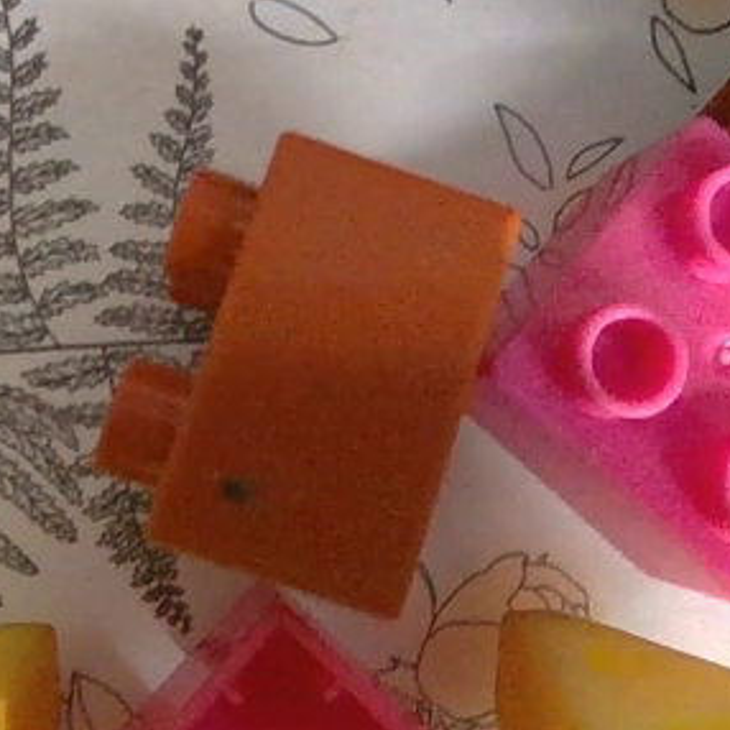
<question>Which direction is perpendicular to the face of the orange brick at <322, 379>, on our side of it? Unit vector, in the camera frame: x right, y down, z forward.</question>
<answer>x=0.15, y=-0.06, z=-0.99</answer>
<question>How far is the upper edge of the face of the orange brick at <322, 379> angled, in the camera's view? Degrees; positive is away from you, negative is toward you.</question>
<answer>3</answer>
